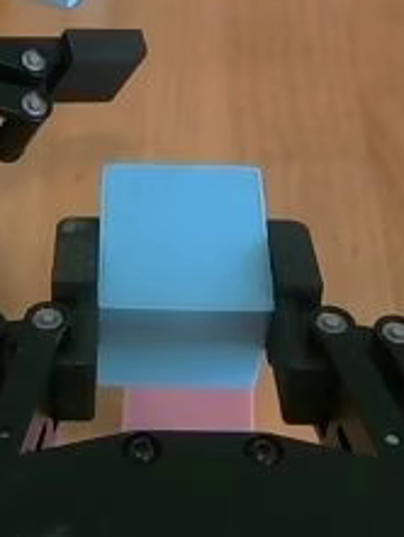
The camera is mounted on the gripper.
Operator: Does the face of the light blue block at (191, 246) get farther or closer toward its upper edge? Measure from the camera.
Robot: Farther.
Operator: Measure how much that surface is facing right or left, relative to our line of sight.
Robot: 5° right.
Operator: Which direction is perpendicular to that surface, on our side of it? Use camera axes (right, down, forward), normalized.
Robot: [0.08, -0.50, -0.86]
